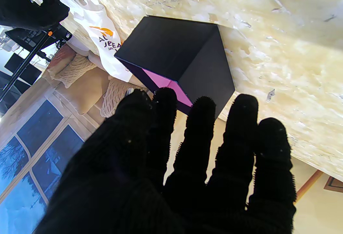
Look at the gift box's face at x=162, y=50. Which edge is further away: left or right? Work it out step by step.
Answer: Normal (right, down, forward): x=-0.41, y=-0.42, z=-0.81
Result: the left edge
